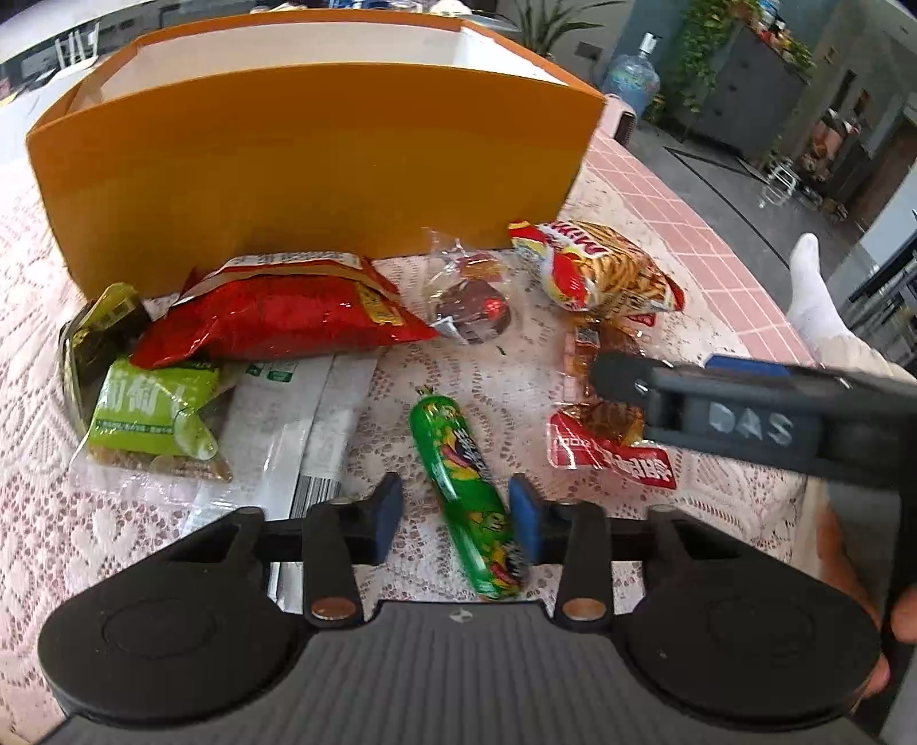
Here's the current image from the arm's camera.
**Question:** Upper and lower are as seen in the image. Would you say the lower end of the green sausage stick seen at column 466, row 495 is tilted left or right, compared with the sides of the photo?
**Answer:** right

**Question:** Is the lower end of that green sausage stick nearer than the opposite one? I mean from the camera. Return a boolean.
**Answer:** true

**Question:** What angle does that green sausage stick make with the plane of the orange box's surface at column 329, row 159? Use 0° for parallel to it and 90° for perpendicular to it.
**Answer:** 89 deg

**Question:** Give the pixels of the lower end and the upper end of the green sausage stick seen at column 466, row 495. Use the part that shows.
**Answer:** column 506, row 598 and column 427, row 390

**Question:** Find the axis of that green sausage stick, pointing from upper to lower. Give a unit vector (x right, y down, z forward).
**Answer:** x=0.33, y=0.81, z=-0.48

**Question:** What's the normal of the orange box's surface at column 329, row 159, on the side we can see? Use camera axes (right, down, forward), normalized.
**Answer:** x=0.36, y=0.80, z=-0.47

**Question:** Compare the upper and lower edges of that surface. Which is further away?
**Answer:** lower

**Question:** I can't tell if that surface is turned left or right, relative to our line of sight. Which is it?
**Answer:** right

